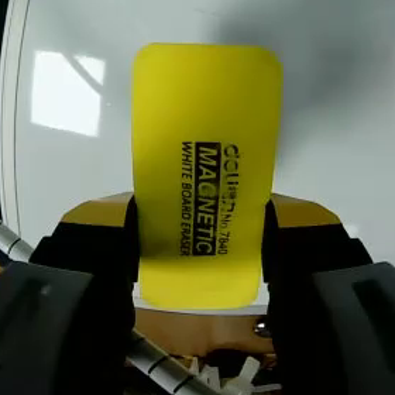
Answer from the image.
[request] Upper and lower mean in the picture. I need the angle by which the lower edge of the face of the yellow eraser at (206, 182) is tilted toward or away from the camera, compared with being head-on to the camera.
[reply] 20 degrees away from the camera
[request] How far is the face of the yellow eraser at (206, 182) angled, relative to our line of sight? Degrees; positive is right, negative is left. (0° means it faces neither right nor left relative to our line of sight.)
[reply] 4
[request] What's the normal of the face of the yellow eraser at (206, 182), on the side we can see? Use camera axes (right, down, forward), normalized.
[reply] x=0.03, y=0.39, z=-0.92
